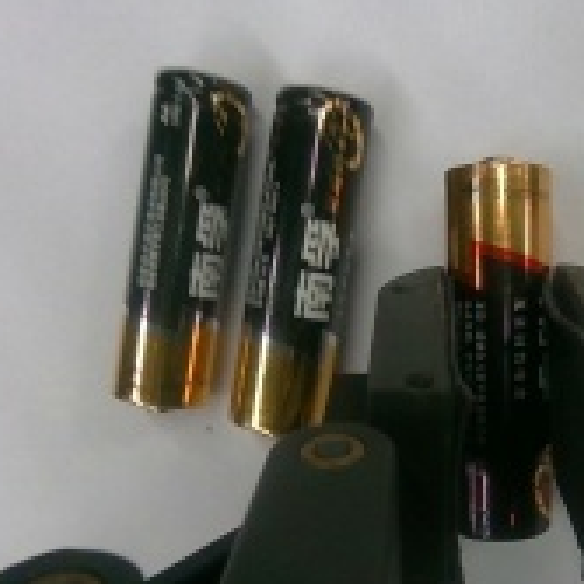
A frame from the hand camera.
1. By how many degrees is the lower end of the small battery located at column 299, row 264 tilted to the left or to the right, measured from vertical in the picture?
left by 8 degrees
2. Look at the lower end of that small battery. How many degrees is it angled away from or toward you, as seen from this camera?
away by 3 degrees
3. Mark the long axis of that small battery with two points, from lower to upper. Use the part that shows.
column 276, row 433 and column 323, row 89
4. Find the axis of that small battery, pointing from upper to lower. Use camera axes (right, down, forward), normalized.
x=-0.14, y=0.99, z=0.08
